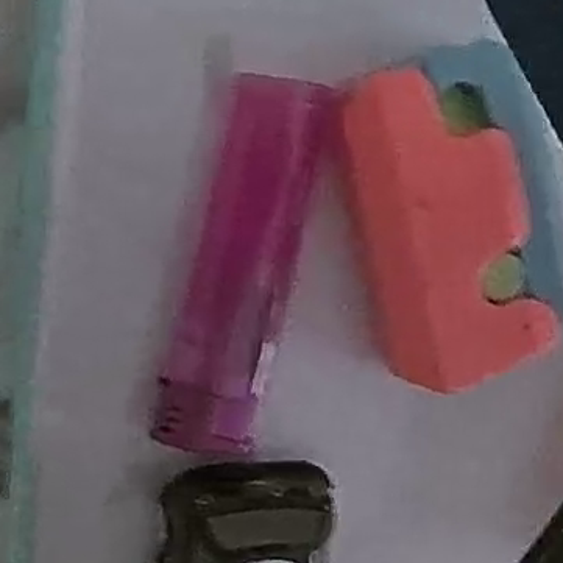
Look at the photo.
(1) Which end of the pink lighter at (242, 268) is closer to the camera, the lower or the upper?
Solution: The upper end
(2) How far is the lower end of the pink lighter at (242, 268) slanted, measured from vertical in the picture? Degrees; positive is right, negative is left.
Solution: -14
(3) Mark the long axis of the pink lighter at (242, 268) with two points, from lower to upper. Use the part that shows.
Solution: (190, 453) and (285, 77)
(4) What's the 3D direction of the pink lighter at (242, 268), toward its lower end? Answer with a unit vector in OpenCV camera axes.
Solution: x=-0.20, y=0.97, z=0.15
